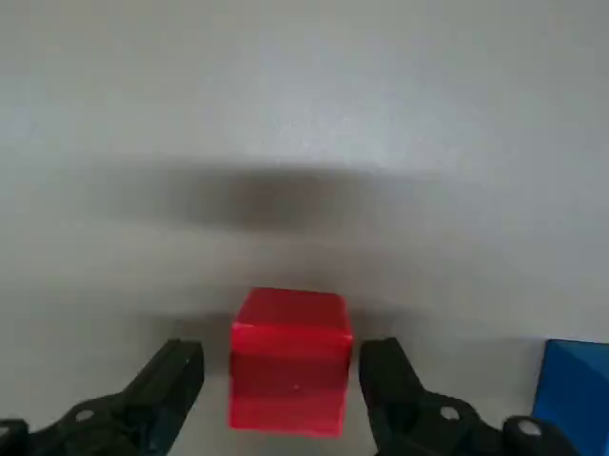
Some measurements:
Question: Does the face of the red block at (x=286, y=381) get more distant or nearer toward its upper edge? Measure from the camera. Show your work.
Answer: Normal (right, down, forward): (-0.02, 0.17, -0.99)
Result: Nearer.

